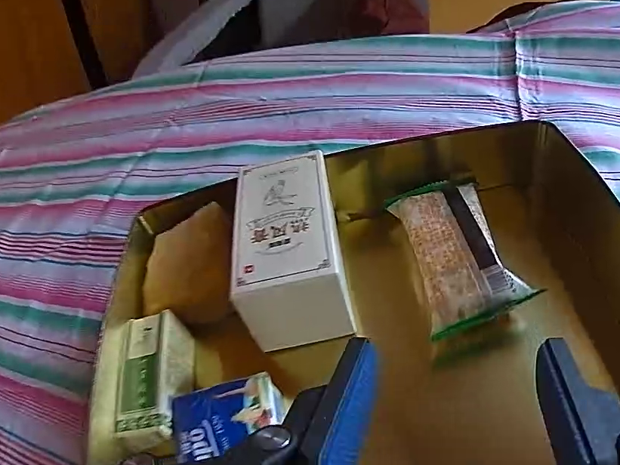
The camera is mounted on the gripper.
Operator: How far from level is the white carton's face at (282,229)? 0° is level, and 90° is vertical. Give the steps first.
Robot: Normal (right, down, forward): [-0.23, -0.69, -0.69]
Up: [-0.22, -0.69, -0.69]
Result: 0 degrees
